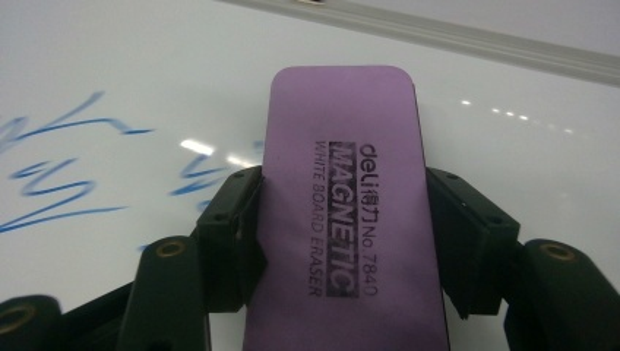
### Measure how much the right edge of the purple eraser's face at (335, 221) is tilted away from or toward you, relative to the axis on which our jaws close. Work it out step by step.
Normal (right, down, forward): (-0.05, -0.35, -0.93)
Line between the fingertips: (1.00, 0.01, 0.01)
Result: toward by 3°

